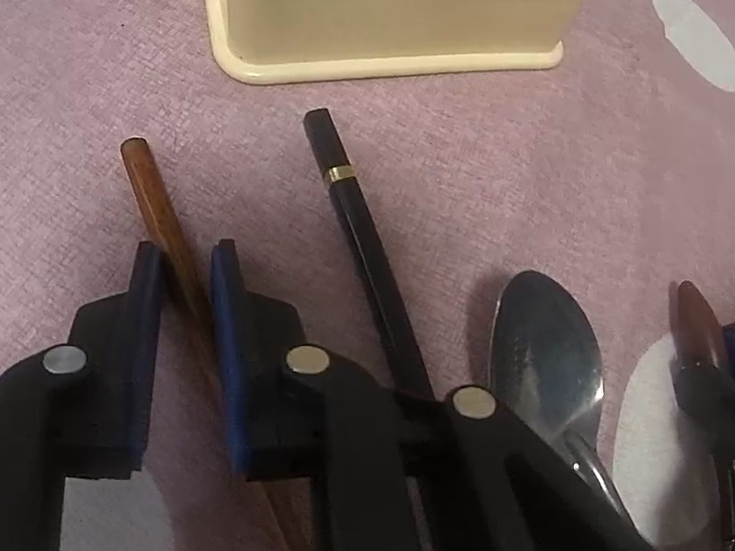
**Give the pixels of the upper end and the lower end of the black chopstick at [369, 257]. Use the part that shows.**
[312, 109] and [418, 405]

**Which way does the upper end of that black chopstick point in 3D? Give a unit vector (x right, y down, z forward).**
[-0.34, -0.92, 0.20]

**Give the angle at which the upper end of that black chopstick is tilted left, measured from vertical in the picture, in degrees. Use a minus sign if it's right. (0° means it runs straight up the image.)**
20

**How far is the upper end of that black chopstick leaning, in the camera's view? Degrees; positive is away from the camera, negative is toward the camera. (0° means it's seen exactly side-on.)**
14

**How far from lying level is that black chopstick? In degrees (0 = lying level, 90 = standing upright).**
2°

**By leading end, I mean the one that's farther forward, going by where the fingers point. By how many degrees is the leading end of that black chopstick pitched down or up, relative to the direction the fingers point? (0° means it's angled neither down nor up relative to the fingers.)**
up by 41°

